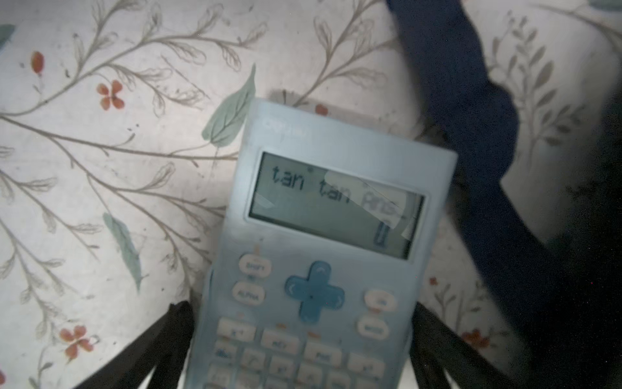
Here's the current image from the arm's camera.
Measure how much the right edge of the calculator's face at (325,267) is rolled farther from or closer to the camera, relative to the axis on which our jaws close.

0°.

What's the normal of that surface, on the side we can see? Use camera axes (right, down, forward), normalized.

(0.05, 0.07, -1.00)

